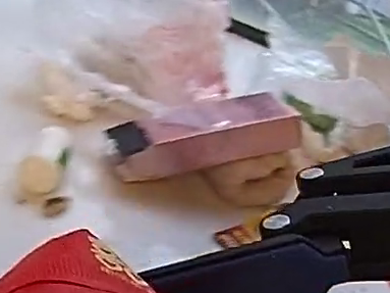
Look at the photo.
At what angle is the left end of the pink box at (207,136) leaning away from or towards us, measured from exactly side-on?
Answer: 18° towards
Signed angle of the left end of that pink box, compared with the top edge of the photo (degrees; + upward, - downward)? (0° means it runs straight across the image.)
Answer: -13
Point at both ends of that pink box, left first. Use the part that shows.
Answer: (113,159) and (300,116)
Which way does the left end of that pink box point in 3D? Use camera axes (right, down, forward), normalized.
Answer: [-0.93, 0.25, -0.28]
